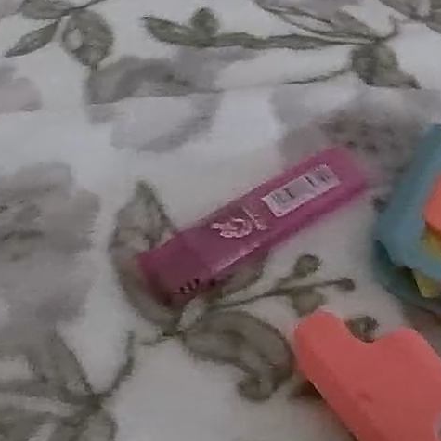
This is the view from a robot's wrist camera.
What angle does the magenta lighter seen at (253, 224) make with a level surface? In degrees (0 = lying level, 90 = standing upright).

1°.

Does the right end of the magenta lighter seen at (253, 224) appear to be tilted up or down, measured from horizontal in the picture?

Up.

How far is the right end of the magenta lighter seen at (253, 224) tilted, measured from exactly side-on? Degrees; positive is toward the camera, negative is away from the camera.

-25

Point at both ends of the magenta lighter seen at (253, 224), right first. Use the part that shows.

(356, 160) and (152, 291)

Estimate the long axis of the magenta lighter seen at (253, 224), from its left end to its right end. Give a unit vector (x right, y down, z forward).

(0.79, -0.50, 0.36)

